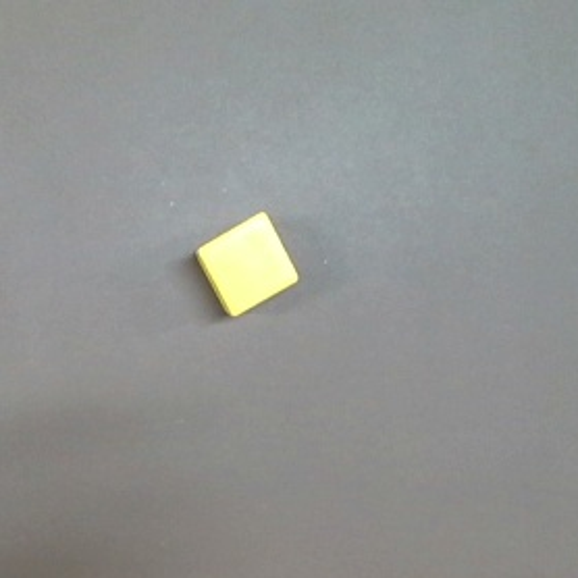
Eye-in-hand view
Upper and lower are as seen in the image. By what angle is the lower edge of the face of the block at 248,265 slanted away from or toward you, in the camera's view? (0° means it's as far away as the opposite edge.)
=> 2 deg away
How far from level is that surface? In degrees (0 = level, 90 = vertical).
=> 5 deg
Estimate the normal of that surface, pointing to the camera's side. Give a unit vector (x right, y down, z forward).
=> (0.09, 0.06, -0.99)
